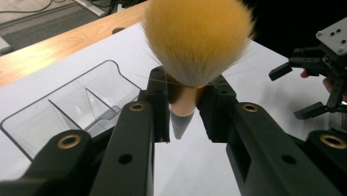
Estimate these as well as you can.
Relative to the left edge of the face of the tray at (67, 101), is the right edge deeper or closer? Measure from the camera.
deeper
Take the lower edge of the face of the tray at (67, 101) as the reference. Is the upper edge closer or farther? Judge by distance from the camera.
closer
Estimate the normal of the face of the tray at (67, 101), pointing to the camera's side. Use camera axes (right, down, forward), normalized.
(0.81, 0.52, -0.25)
